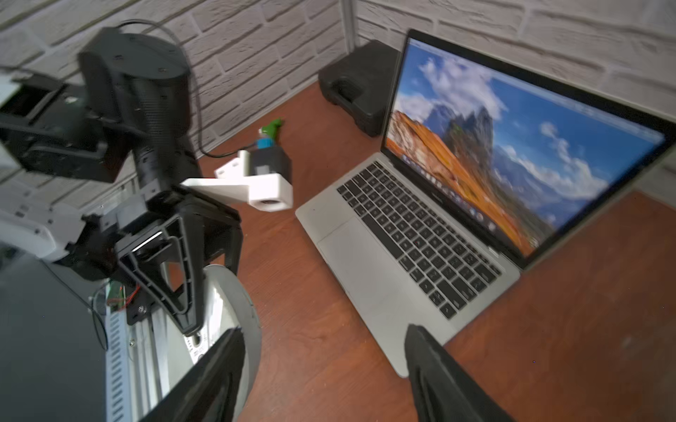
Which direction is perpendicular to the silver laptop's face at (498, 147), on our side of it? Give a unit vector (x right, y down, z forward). (-0.84, 0.39, -0.37)
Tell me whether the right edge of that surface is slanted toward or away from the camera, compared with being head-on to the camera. Toward
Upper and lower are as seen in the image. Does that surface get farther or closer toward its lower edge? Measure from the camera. Farther
